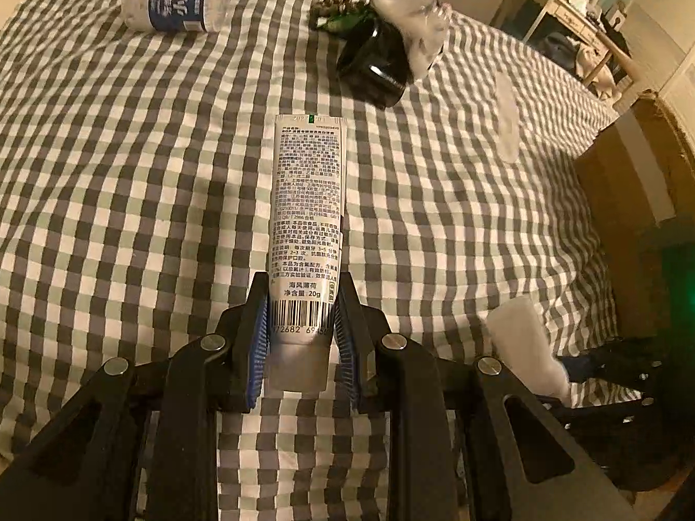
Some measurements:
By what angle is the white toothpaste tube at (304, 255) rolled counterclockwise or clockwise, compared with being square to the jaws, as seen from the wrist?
clockwise by 3°
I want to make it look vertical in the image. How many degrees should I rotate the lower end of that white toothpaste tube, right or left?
turn it right by 3°
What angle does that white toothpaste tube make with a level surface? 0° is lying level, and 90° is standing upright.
10°
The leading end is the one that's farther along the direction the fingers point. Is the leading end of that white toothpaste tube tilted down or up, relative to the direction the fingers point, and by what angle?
up by 56°
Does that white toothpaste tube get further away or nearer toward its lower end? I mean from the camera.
nearer
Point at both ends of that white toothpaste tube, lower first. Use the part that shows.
(297, 394) and (310, 114)
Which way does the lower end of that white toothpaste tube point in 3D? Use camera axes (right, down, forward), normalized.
[-0.01, 0.99, -0.14]
